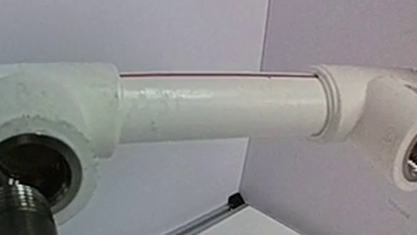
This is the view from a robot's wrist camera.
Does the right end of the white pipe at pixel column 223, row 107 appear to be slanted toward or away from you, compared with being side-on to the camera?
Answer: away
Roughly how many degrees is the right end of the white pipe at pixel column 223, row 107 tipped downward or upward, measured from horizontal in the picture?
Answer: 1 deg up
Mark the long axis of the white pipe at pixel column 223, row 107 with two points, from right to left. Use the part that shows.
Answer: column 328, row 106 and column 119, row 111
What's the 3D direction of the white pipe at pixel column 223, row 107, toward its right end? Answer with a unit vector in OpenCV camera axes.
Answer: [0.90, -0.04, 0.44]
